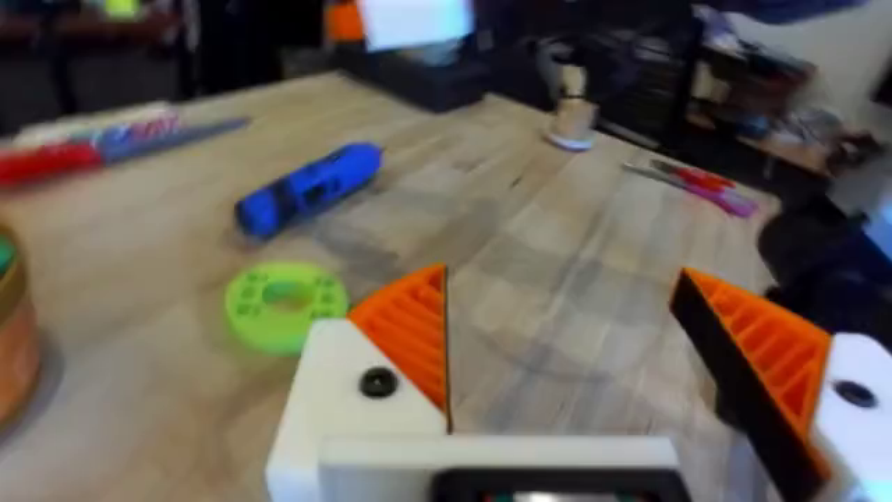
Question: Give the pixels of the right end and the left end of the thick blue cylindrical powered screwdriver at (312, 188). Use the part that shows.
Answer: (382, 151) and (239, 226)

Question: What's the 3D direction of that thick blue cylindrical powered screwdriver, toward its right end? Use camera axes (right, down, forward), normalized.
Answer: x=0.53, y=-0.46, z=0.71

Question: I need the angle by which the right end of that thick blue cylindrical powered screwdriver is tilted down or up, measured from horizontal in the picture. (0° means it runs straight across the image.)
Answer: up by 28°

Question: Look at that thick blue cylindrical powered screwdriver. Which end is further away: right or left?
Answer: right

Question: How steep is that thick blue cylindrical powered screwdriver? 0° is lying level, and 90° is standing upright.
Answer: 6°

